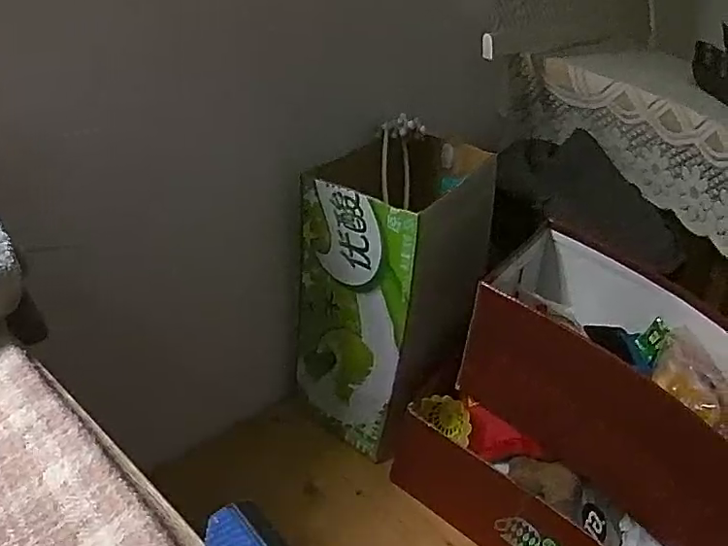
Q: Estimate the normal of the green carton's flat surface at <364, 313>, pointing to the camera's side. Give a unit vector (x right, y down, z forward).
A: [-0.56, 0.35, -0.75]
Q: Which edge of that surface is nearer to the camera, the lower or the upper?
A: The upper edge.
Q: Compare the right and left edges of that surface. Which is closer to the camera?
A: The right edge.
